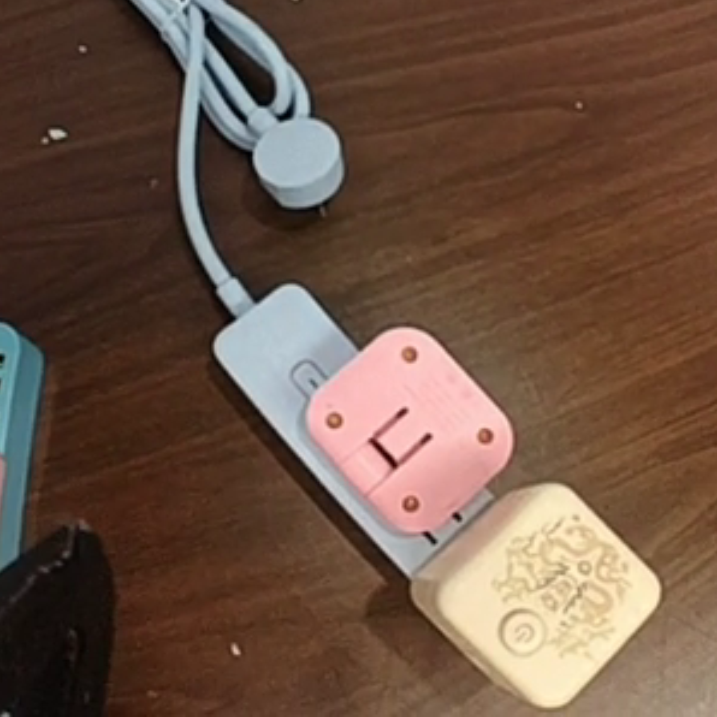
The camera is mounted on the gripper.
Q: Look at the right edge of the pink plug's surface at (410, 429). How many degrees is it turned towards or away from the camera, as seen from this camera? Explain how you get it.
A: Normal (right, down, forward): [0.03, -0.13, -0.99]
Result: Away from the camera by 5 degrees.
